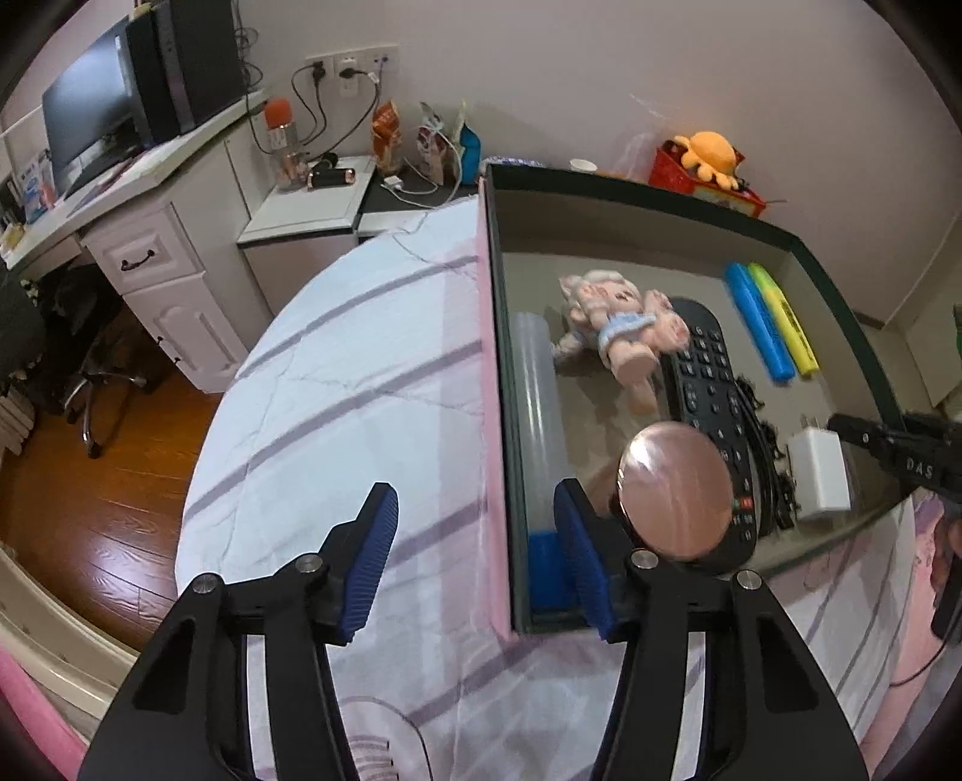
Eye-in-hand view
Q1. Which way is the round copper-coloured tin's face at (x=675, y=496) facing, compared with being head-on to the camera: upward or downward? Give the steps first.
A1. Normal (right, down, forward): x=0.05, y=-0.50, z=-0.86
Result: up

